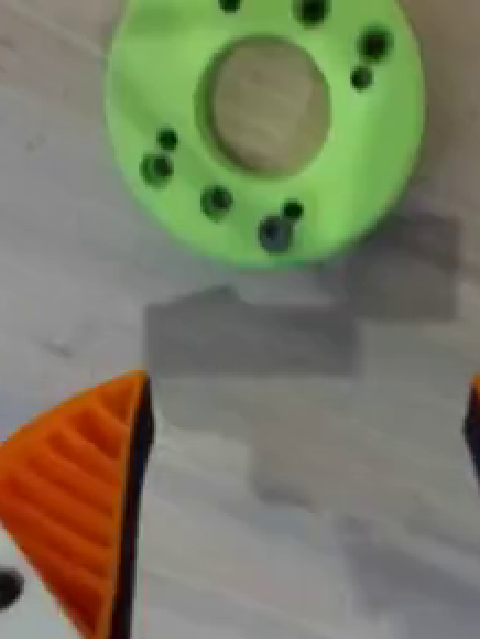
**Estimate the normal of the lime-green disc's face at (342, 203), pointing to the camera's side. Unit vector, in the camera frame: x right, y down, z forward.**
x=-0.05, y=0.20, z=-0.98

